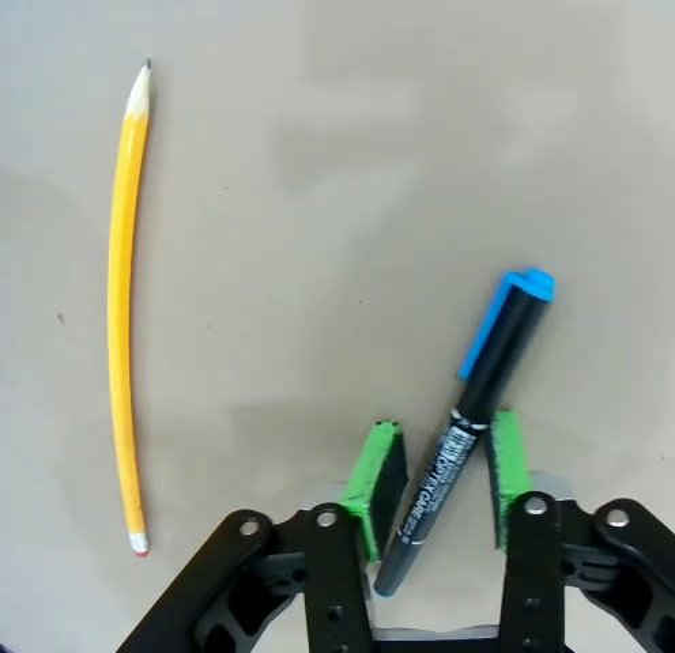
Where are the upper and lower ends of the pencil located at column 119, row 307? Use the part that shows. column 149, row 60 and column 140, row 555
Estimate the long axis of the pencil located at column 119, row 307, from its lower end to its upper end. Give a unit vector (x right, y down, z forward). (0.20, -0.89, -0.42)
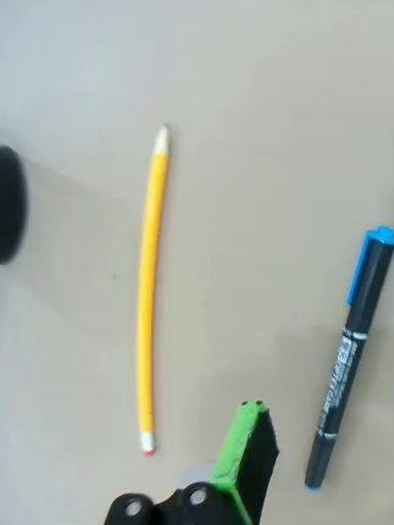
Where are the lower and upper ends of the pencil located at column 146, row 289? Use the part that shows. column 148, row 454 and column 166, row 125
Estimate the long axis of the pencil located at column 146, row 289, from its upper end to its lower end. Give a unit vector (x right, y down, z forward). (-0.10, 0.97, 0.21)
